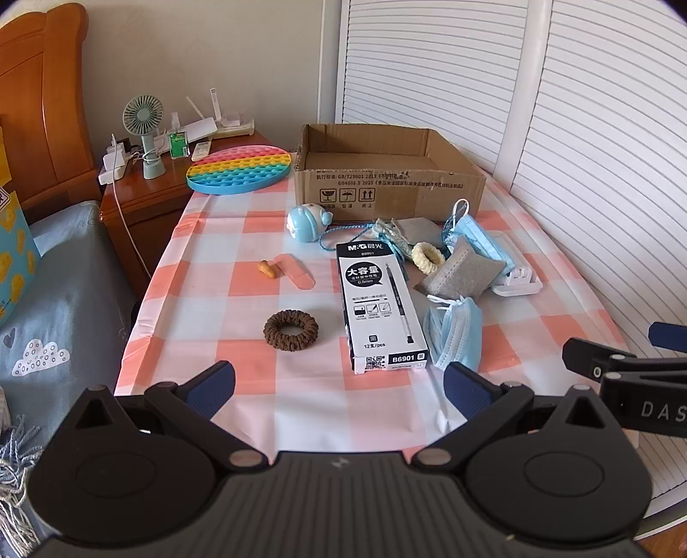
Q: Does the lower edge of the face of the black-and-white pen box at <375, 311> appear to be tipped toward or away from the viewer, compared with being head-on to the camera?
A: Toward the viewer.
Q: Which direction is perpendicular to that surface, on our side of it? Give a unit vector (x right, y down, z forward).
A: x=-0.03, y=-0.73, z=-0.69
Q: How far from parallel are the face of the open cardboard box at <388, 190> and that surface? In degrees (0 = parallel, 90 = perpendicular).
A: 89 degrees.
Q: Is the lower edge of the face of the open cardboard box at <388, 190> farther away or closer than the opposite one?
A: Farther away.
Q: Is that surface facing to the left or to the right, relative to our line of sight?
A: To the right.
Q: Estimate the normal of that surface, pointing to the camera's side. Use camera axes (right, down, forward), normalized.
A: x=0.09, y=0.68, z=-0.73
